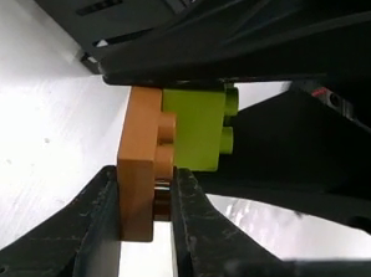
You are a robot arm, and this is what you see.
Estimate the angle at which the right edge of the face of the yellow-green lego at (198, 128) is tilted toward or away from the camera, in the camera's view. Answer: 6 deg away from the camera
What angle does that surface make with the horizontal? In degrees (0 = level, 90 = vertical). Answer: 49 deg
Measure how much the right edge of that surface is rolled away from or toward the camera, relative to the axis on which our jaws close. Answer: 2 deg away from the camera
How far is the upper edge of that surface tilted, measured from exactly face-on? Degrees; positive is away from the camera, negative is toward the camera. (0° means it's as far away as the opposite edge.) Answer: -27
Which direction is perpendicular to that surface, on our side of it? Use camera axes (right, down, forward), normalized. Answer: (0.07, 0.47, -0.88)
